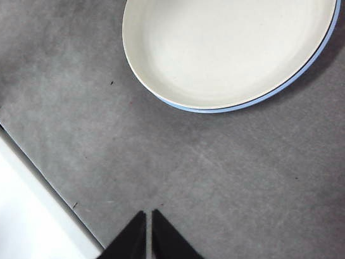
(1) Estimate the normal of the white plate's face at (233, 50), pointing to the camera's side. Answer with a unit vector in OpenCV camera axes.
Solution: (-0.39, -0.29, -0.87)
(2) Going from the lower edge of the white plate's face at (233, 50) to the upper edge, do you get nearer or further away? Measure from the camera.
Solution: Further away
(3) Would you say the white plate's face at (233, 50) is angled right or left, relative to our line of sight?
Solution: Left
